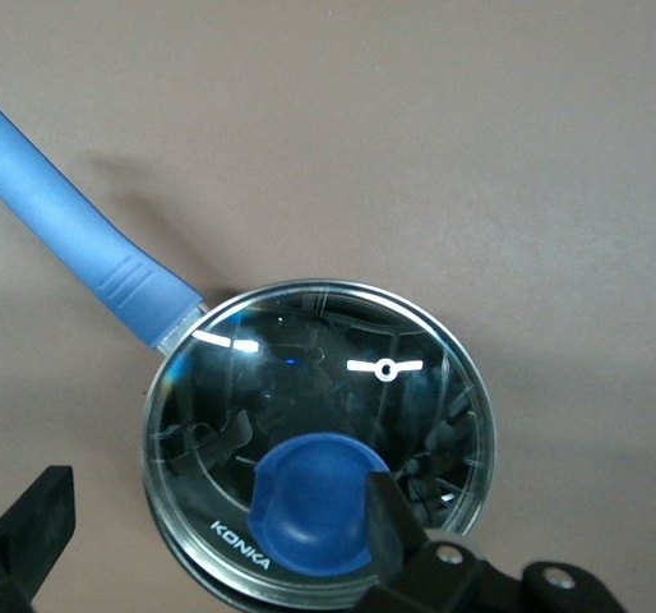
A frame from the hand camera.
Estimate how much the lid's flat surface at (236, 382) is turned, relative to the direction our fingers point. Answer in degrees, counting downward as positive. 5
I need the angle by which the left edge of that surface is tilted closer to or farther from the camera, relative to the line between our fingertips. 7° farther
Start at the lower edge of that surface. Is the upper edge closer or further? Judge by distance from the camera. Closer
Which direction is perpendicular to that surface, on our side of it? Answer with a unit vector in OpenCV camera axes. x=0.02, y=0.16, z=-0.99
